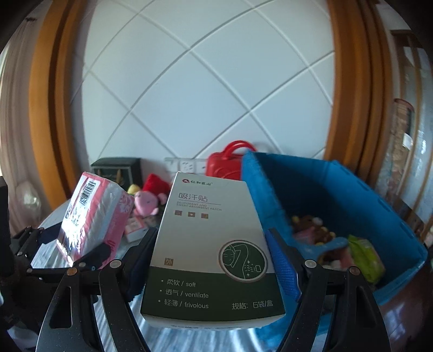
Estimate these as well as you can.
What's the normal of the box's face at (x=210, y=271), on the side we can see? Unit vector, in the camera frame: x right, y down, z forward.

(0.18, -0.87, -0.46)

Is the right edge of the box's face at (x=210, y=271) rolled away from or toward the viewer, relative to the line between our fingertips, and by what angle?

9° away

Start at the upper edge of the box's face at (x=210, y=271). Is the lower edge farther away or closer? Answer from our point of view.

closer

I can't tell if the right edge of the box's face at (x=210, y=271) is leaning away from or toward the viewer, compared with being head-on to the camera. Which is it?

away

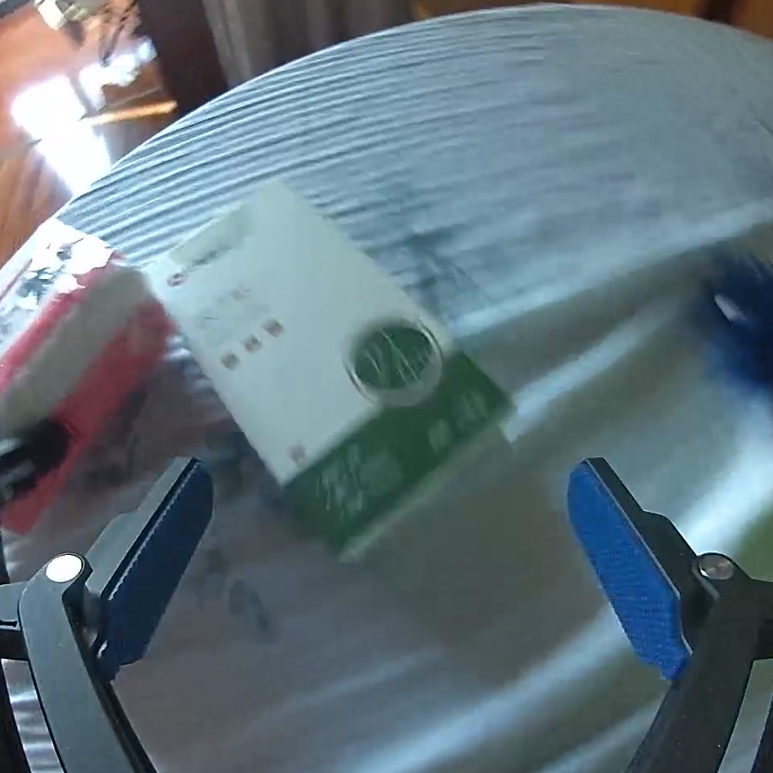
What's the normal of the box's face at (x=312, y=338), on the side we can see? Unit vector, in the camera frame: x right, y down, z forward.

(-0.07, -0.35, -0.94)

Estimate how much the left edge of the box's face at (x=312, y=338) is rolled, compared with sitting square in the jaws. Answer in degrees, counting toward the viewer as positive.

-3

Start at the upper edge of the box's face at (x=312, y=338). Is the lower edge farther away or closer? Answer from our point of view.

closer

